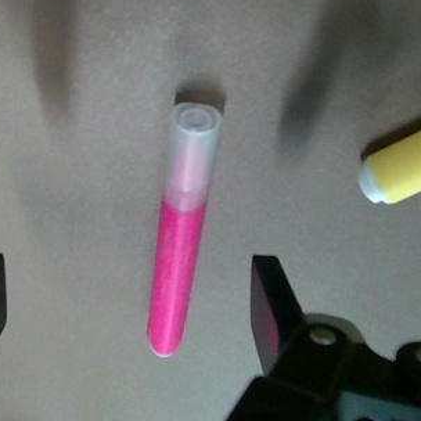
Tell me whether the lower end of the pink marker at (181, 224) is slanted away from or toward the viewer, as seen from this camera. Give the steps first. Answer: Ends: lower (162, 356); upper (198, 103)
Axis, upper to lower (right, down, forward): x=-0.13, y=0.65, z=0.75
Result: away from the viewer
